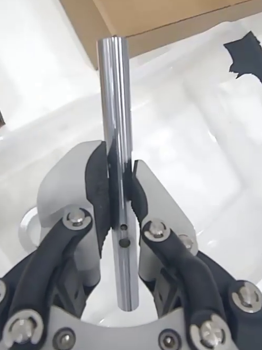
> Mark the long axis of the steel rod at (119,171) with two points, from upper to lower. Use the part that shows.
(112,36) and (126,311)
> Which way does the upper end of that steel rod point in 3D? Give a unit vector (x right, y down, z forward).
[-0.04, -0.97, -0.25]
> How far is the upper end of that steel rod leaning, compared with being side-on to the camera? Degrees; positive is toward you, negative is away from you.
18
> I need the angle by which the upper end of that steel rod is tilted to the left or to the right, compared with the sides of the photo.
Left by 3 deg
